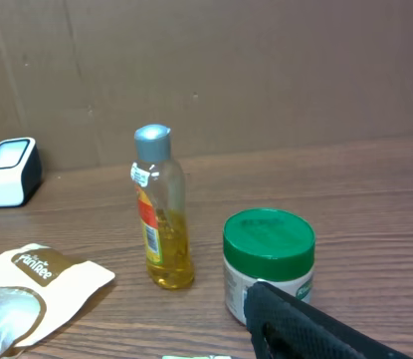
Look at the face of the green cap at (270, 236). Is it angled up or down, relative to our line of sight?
Up.

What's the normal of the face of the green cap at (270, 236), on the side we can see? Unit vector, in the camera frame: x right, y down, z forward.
x=-0.05, y=-0.85, z=-0.52

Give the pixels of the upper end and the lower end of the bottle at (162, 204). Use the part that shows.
(149, 125) and (175, 288)

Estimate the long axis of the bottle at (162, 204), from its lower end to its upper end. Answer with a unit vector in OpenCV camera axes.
x=-0.08, y=-0.91, z=-0.41

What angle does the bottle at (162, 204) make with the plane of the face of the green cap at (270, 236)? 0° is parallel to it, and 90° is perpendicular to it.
83 degrees.

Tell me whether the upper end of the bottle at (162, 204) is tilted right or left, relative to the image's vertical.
Left.

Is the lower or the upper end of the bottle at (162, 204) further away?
Lower.

